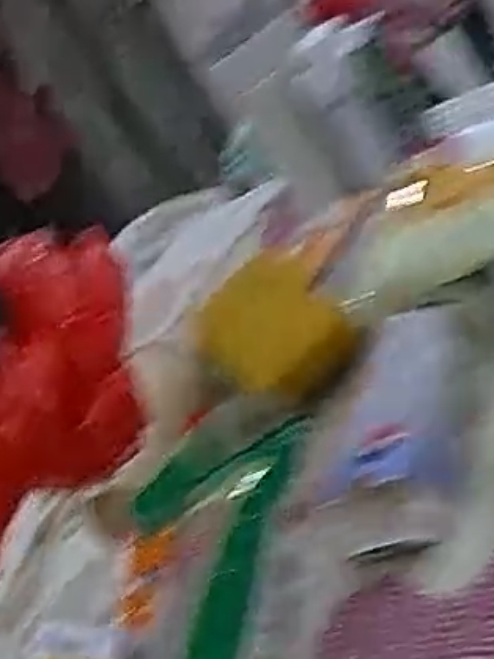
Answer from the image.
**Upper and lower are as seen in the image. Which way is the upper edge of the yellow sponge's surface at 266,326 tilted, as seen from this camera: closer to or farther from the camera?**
Farther from the camera.

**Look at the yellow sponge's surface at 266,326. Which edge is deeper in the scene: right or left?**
The left edge.

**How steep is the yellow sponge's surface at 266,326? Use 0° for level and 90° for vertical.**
19°.

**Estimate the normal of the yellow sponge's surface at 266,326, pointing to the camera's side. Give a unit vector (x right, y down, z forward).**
(-0.53, -0.63, -0.57)

